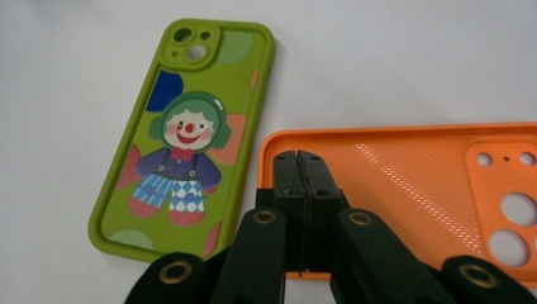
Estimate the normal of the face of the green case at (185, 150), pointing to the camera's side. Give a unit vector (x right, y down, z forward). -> [-0.12, -0.34, -0.93]
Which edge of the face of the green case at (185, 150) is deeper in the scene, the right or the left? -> Left
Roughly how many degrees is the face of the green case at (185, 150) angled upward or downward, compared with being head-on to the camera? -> Up by 22 degrees
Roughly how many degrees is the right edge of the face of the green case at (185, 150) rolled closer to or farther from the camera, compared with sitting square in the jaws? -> Closer by 7 degrees
